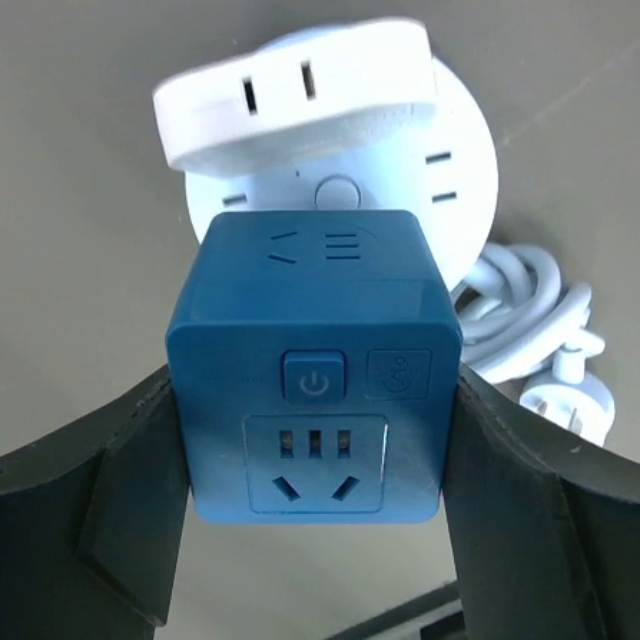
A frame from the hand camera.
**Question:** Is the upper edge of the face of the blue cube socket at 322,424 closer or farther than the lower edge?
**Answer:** closer

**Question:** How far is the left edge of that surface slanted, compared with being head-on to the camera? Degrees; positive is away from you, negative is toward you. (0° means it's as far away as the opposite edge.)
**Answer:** 0

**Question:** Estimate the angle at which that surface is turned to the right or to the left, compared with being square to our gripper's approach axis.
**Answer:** 0 degrees

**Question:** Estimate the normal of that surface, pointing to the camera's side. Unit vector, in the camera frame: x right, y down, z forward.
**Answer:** x=0.00, y=0.47, z=-0.88

